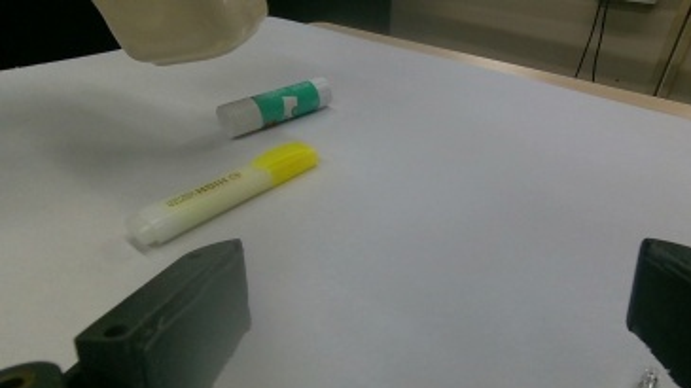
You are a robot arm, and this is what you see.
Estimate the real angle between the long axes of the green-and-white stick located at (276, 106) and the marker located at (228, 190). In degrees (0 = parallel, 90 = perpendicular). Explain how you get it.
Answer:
Ends: right (330, 89); left (221, 125)
Axis, left to right (right, down, forward): x=0.77, y=-0.41, z=0.49
Other ends: right (314, 148); left (129, 239)
Other axis, left to right: x=0.69, y=-0.44, z=0.57
Result: 6°
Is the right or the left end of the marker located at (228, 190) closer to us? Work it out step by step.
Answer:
Ends: left (129, 239); right (314, 148)
Axis, right to left (right, down, forward): x=-0.69, y=0.44, z=-0.57
Result: the left end
